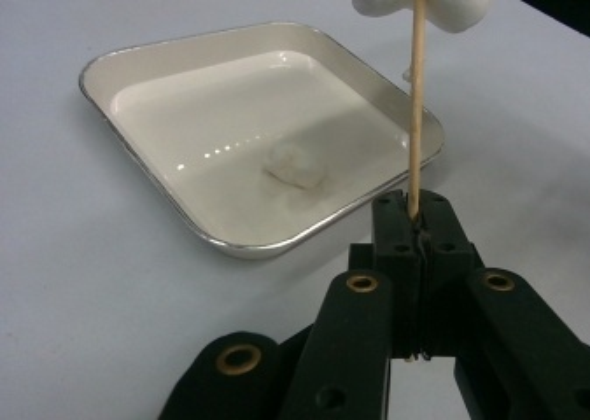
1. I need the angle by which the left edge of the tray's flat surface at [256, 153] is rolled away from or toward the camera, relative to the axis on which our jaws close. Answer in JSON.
{"direction": "toward", "degrees": 13}
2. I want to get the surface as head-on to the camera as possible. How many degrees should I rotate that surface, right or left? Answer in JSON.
{"turn": "left", "degrees": 1}
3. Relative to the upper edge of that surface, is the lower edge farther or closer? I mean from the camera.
Closer
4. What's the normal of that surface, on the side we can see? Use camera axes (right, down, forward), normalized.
(0.07, -0.61, -0.79)
